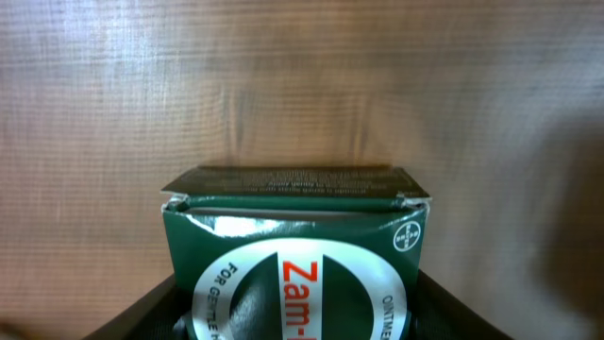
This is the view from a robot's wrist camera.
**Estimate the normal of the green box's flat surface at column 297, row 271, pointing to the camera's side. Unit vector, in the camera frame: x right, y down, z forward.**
x=-0.04, y=0.33, z=-0.94

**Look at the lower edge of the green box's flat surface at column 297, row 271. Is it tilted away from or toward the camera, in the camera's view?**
Away.

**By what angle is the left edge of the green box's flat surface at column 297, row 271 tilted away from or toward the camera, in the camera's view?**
Away by 4°.

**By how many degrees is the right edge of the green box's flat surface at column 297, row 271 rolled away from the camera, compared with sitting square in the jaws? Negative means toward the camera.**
-2

